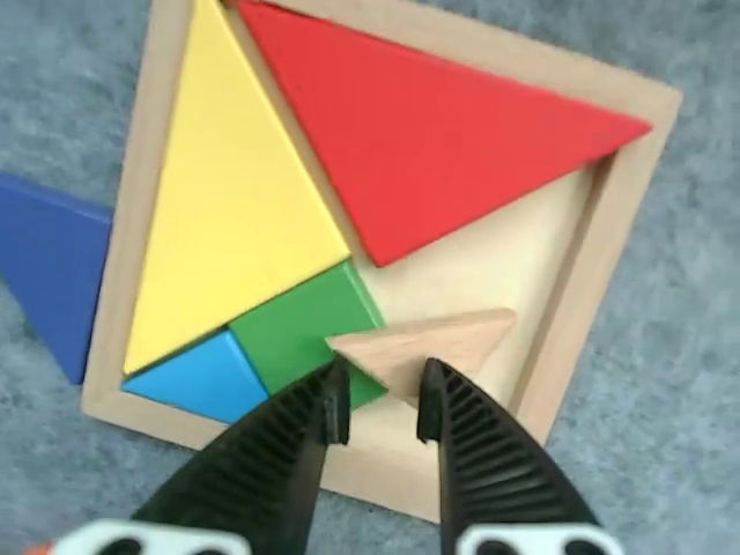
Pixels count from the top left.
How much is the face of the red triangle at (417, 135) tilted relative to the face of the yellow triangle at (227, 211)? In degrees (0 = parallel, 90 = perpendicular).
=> 1°
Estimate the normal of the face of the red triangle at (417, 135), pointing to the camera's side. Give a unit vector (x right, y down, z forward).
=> (-0.11, 0.21, -0.97)
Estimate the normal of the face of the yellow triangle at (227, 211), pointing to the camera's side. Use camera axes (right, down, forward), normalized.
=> (-0.11, 0.20, -0.97)
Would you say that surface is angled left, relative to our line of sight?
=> yes
